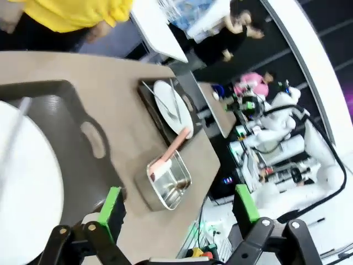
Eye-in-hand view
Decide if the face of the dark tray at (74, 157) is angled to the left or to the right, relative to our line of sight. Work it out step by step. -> Normal (right, down, forward): x=0.81, y=-0.41, z=-0.42
Result: right
